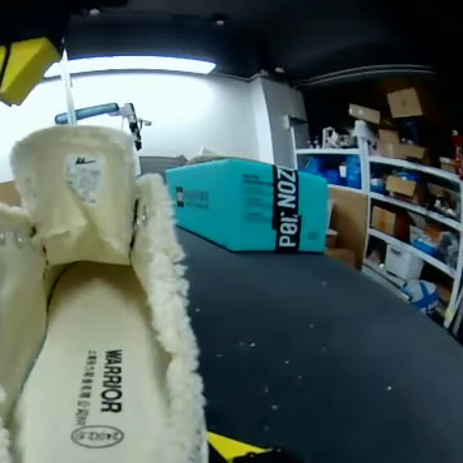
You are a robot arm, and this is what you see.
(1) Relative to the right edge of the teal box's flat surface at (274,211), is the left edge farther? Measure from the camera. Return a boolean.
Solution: false
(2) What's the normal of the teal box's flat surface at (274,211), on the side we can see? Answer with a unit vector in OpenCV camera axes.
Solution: (0.48, 0.17, -0.86)
